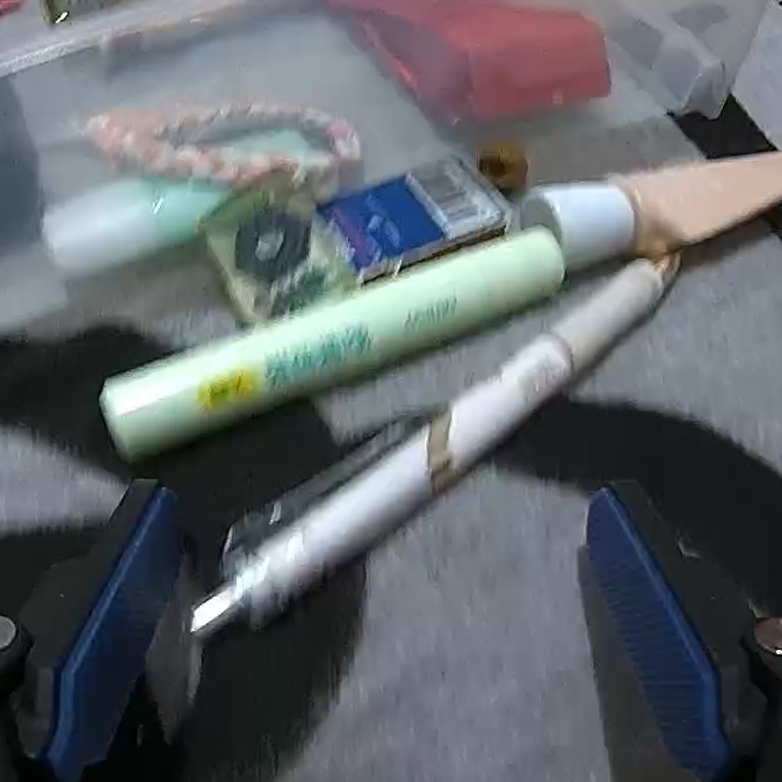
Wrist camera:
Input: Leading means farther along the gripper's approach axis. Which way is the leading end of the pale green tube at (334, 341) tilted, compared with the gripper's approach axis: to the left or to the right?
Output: To the right
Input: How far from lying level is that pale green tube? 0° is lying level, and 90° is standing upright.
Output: 0 deg
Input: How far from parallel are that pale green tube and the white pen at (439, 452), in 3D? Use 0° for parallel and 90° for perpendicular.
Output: 12 deg
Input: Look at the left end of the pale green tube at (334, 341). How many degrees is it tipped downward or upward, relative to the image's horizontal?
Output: Downward by 22 deg
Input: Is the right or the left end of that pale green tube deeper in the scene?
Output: The right end
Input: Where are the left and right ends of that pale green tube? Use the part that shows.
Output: (108, 430) and (561, 252)
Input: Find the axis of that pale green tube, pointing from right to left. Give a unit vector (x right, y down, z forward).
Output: [-0.87, 0.38, -0.31]
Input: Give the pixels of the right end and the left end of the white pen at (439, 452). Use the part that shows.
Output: (676, 255) and (191, 634)
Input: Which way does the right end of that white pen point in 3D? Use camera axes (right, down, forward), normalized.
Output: [0.75, -0.53, 0.41]
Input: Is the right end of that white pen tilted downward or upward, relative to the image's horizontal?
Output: Upward
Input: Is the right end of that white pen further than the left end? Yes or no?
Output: Yes
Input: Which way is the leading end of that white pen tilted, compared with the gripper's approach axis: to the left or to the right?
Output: To the right
